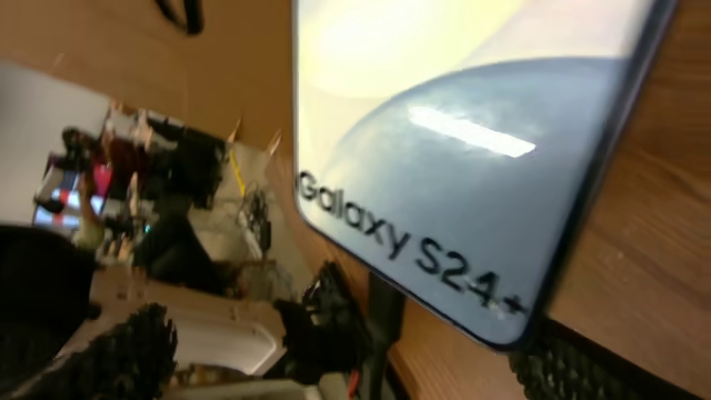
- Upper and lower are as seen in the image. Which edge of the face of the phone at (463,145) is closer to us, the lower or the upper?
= Upper
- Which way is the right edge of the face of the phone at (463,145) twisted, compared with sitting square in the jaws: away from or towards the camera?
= Towards
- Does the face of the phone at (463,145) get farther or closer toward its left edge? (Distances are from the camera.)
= Farther
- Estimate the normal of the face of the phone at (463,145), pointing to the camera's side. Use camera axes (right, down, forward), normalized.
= [-0.71, 0.24, -0.66]
